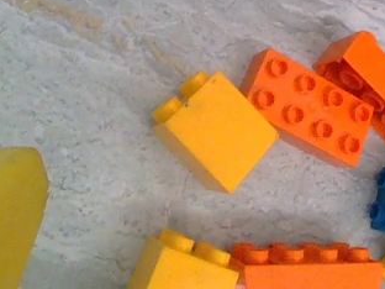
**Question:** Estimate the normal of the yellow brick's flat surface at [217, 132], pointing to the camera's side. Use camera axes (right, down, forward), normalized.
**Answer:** x=0.26, y=-0.03, z=-0.97

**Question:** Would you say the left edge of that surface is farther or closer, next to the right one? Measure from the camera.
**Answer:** Closer.

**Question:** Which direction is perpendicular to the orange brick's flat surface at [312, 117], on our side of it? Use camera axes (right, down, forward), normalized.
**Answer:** x=0.23, y=0.01, z=-0.97

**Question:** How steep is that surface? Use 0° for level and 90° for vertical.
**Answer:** 2 degrees.

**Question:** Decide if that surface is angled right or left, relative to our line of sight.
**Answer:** Right.

